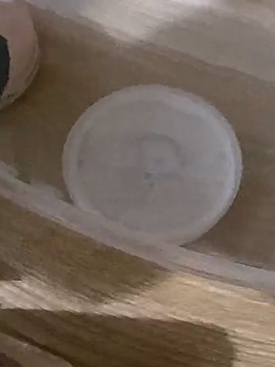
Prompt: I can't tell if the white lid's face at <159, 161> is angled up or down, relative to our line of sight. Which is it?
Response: Up.

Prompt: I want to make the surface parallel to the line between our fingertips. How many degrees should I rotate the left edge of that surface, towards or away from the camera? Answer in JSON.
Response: {"turn": "towards", "degrees": 1}

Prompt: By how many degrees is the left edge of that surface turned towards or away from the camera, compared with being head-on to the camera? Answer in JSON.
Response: {"direction": "none", "degrees": 0}

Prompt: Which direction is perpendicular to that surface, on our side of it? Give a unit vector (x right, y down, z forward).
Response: [-0.04, -0.20, -0.98]

